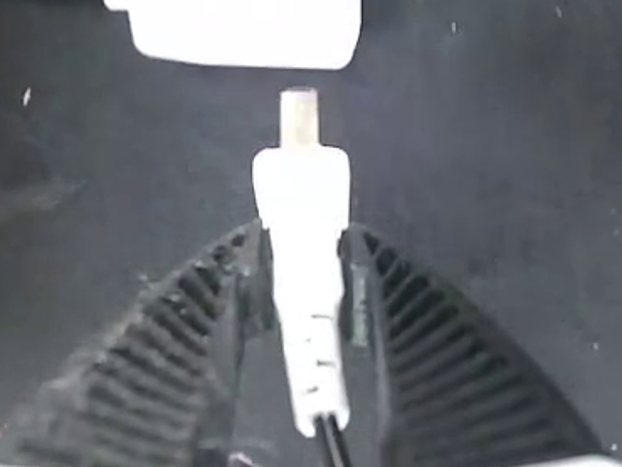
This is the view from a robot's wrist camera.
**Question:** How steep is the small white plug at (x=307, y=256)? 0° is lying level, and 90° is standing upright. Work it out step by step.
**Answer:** Ends: upper (x=295, y=89); lower (x=320, y=435)
Axis, lower to upper (right, down, forward): [-0.08, -0.99, 0.09]
Up: [-0.11, 0.61, -0.78]
Result: 42°

